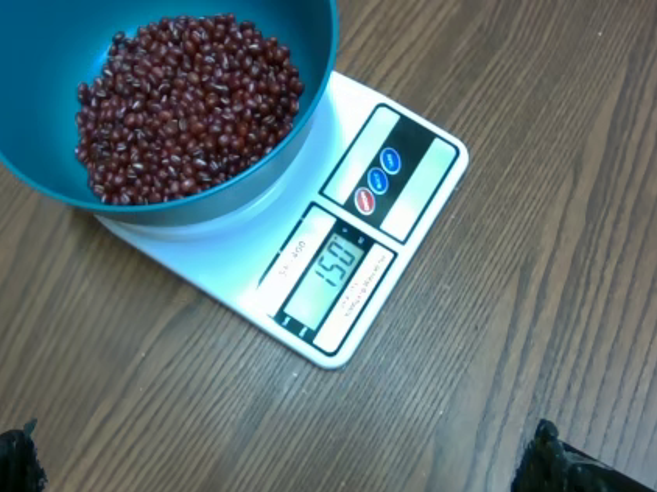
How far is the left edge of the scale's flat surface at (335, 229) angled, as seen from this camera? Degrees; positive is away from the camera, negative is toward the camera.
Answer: -4
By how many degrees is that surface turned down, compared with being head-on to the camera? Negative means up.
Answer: -17
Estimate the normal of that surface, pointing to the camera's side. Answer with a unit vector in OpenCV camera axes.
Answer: x=0.06, y=-0.27, z=-0.96
